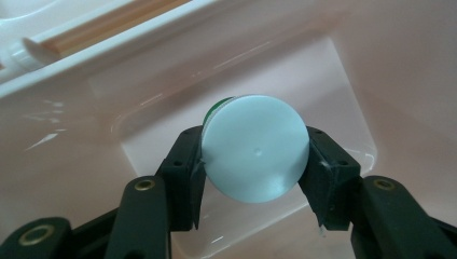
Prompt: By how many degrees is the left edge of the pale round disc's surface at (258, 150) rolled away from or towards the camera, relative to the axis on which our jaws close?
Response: 4 degrees towards the camera

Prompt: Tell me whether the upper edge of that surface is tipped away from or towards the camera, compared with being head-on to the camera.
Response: Towards the camera

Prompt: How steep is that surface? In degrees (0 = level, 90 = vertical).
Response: 3 degrees

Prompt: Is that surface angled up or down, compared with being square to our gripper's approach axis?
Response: Up

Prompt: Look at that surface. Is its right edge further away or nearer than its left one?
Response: Further away

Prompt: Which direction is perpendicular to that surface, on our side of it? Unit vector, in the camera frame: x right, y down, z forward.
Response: x=0.07, y=0.08, z=-0.99

